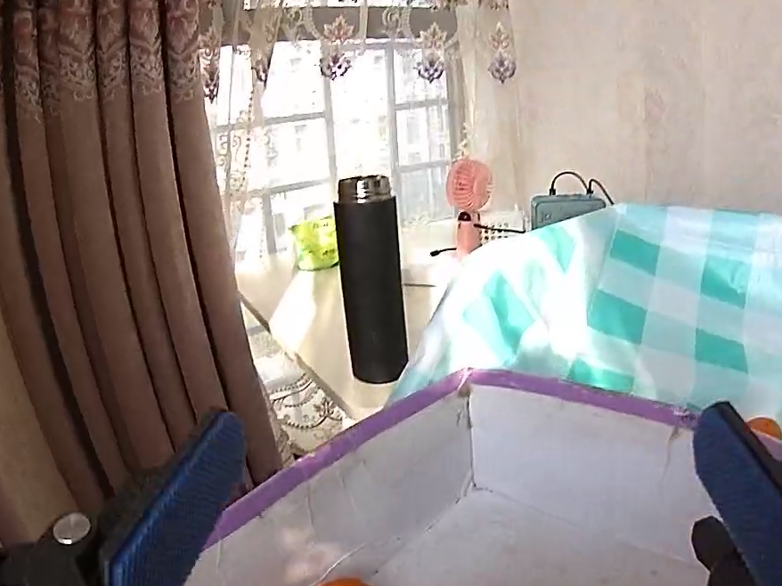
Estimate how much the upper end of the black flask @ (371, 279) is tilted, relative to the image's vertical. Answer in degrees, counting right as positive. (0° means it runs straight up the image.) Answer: -6
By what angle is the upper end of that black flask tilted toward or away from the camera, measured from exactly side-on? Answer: 15 degrees toward
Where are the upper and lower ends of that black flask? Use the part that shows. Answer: (362, 175) and (382, 383)
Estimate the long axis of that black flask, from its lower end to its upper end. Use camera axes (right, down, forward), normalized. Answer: (-0.09, -0.96, -0.27)
